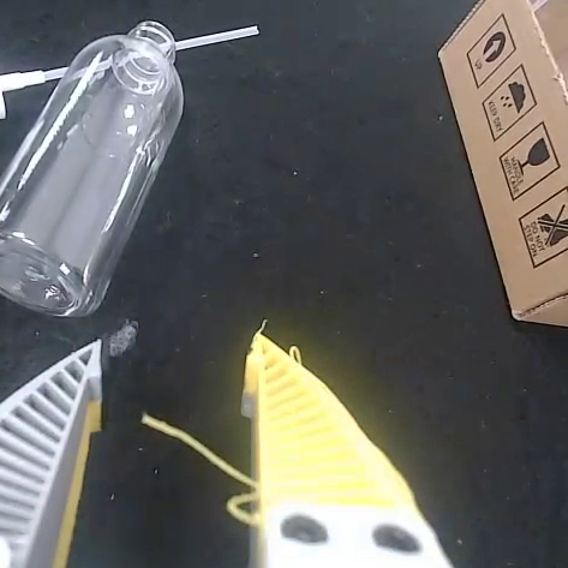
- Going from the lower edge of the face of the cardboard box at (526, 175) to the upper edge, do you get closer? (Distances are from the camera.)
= No
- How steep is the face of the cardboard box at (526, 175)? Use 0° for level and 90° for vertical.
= 85°
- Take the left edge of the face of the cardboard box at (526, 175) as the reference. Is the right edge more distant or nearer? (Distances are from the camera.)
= Nearer
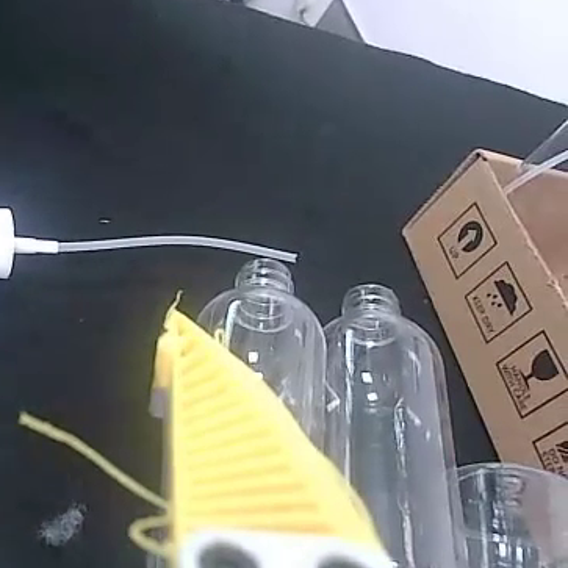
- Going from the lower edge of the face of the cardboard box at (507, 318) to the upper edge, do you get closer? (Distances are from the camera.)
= No
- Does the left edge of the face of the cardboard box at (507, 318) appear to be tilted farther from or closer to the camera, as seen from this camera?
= Farther
